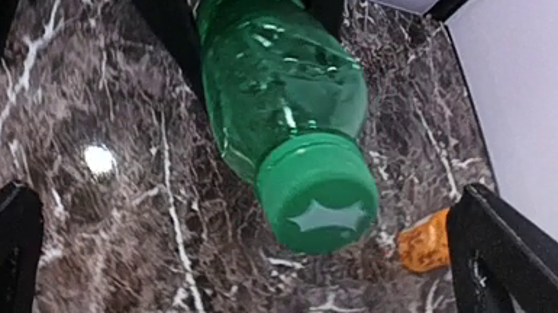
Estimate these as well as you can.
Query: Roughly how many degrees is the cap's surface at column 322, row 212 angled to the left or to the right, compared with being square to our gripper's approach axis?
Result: to the right by 9°
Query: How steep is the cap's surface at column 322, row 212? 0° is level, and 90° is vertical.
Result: 54°
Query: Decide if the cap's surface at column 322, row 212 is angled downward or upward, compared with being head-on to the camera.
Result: downward
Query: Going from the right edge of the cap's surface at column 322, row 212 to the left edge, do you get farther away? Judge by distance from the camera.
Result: no
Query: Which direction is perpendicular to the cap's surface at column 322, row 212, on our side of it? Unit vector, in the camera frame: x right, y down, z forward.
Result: x=0.20, y=0.51, z=-0.84
